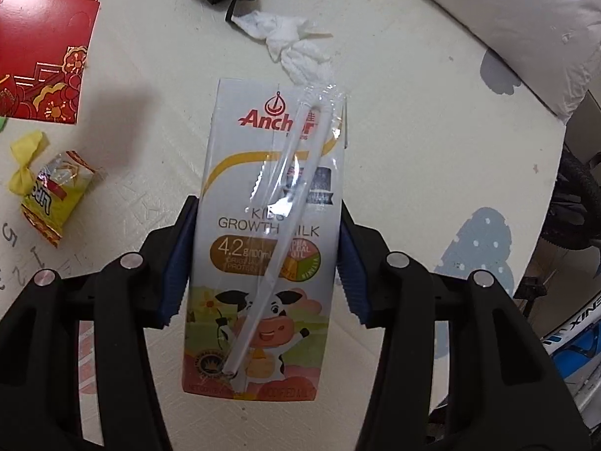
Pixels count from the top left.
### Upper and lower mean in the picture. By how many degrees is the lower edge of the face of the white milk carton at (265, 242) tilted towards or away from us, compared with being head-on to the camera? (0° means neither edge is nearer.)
Away from us by 3°.

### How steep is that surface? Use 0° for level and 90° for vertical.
7°.

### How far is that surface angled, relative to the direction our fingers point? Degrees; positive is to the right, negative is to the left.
4

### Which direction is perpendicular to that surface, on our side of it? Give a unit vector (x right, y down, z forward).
[0.18, 0.00, -0.98]

